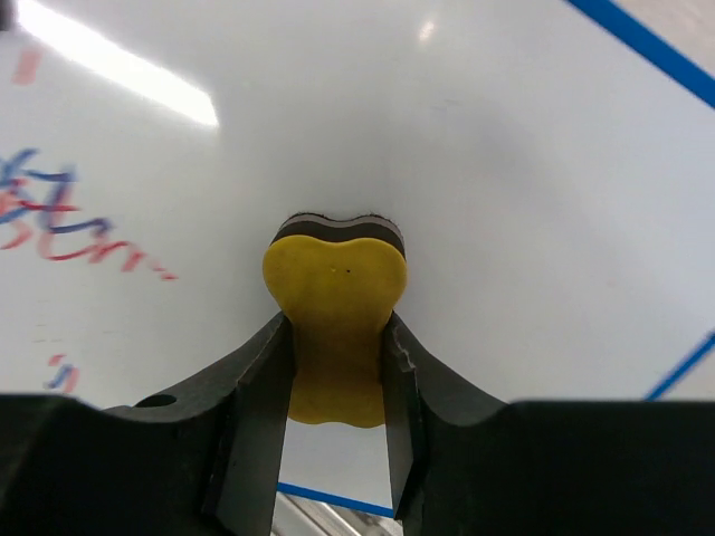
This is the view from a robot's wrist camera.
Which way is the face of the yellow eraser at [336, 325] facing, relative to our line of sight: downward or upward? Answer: Down.
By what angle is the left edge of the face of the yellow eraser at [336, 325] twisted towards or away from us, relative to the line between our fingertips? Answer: 2° away.
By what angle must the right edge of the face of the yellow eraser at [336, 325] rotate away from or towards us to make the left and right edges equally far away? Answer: Turn it 6° away from us.
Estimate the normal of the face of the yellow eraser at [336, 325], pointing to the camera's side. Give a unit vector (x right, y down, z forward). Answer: x=-0.04, y=0.50, z=-0.87
